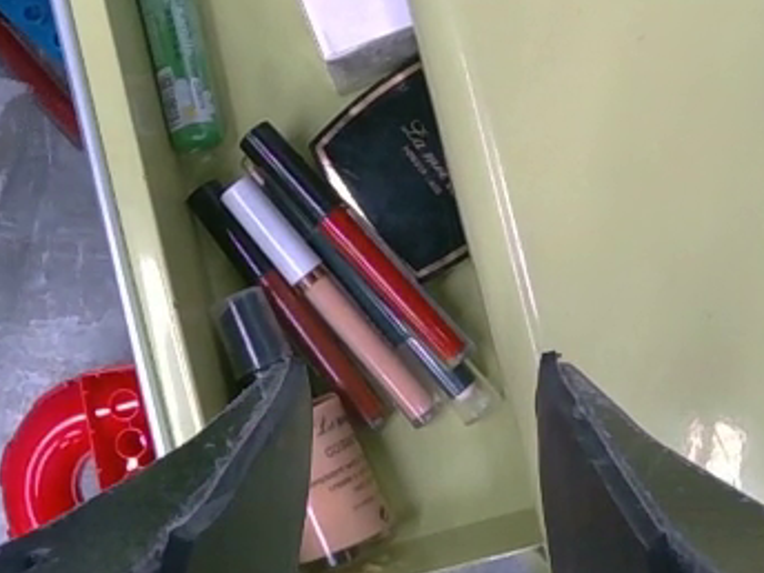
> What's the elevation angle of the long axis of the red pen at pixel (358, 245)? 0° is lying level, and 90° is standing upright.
1°
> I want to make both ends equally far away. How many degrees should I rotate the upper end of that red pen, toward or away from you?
Turn it toward me by 5°
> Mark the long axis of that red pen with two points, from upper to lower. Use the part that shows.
(251, 130) and (462, 359)
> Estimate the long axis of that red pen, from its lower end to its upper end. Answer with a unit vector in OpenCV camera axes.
[-0.68, -0.73, 0.04]
